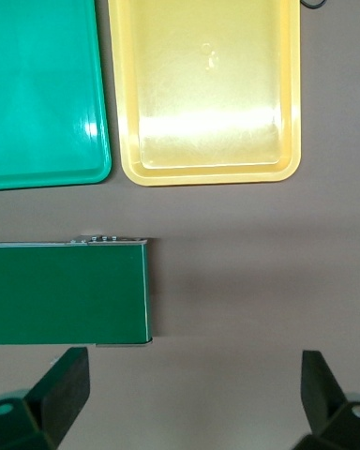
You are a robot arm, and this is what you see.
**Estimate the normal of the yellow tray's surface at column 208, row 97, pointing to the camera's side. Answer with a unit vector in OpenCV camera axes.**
(-0.12, 0.17, -0.98)

